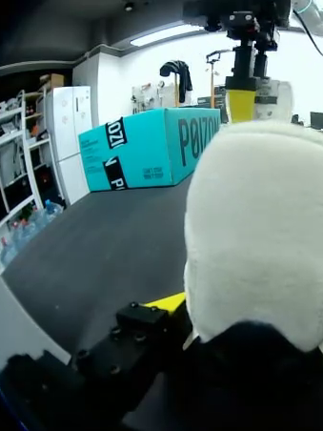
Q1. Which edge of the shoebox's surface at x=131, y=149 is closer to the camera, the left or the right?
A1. Right

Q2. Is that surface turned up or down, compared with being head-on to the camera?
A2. Down

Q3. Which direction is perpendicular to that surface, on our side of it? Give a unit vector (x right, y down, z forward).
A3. (-0.45, 0.49, -0.75)

